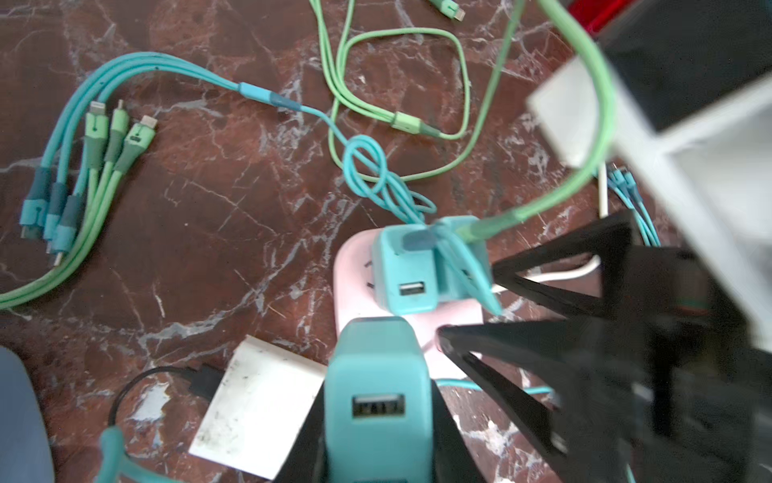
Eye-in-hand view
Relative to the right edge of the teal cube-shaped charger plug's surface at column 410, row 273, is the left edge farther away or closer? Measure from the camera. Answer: closer
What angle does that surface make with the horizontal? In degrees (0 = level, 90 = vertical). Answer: 8°
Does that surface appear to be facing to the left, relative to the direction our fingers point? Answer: no
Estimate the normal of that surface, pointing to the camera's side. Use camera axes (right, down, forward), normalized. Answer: x=0.14, y=-0.13, z=-0.98
